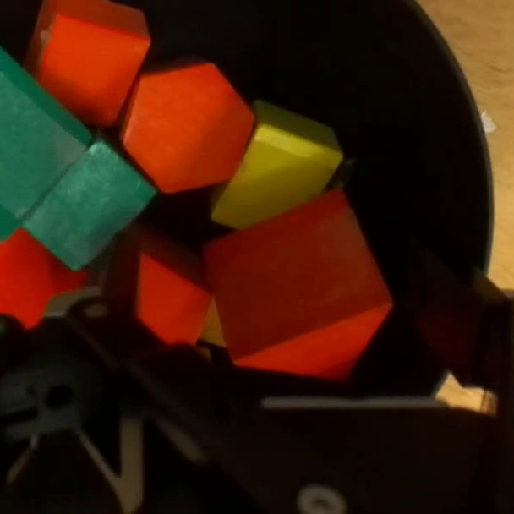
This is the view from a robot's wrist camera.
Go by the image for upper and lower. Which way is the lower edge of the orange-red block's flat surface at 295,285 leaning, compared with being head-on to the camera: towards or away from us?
towards us
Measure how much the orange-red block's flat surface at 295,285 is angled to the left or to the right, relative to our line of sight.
to the left by 19 deg
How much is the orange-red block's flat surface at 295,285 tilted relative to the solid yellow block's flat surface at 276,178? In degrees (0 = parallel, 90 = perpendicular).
76 deg
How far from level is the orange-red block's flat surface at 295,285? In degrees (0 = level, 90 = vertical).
61 deg
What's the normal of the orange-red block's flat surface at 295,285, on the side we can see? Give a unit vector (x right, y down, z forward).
x=-0.33, y=-0.50, z=-0.80
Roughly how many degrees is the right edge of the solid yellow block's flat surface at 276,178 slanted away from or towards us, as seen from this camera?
away from us by 8 deg
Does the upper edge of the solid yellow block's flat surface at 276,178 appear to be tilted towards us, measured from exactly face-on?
yes
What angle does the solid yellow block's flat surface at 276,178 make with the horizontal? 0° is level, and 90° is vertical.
21 deg
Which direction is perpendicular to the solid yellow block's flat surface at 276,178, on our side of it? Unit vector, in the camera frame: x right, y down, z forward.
x=0.09, y=0.65, z=-0.75
